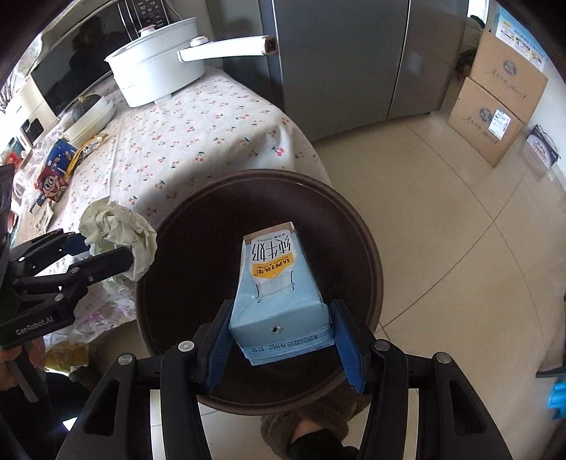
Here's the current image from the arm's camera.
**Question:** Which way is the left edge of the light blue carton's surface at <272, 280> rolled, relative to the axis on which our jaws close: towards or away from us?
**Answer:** away

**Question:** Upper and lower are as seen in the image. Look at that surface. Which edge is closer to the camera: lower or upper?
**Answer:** lower

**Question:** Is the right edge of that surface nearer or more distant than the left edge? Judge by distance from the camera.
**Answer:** nearer

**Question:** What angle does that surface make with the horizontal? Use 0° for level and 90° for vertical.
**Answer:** 41 degrees

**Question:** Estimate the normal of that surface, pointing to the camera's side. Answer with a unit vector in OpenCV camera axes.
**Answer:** [-0.28, -0.88, -0.38]

